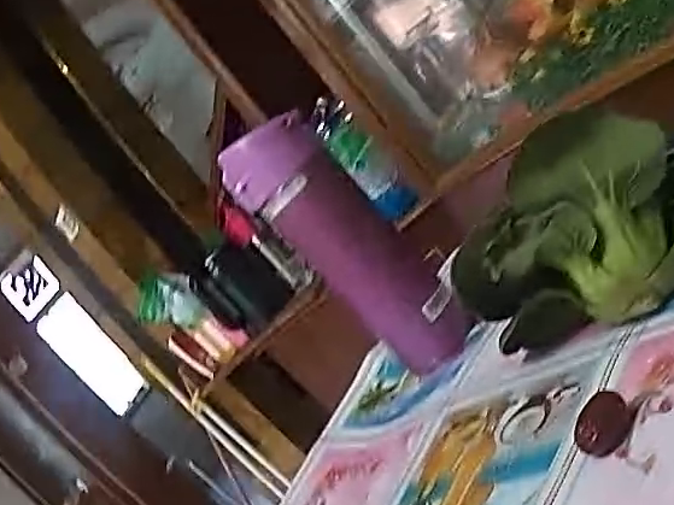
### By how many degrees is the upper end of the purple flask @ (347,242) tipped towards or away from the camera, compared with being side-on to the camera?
Towards by 4°

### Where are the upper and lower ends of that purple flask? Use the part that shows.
(245,128) and (455,356)

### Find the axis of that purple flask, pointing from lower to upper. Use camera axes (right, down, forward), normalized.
[-0.70, -0.71, -0.07]

